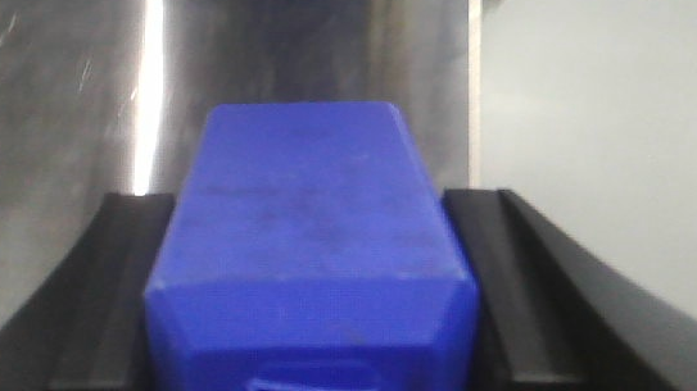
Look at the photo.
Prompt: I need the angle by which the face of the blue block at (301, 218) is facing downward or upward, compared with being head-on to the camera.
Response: 59 degrees up

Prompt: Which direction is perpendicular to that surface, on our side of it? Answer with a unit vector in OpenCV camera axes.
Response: [-0.02, -0.87, -0.49]

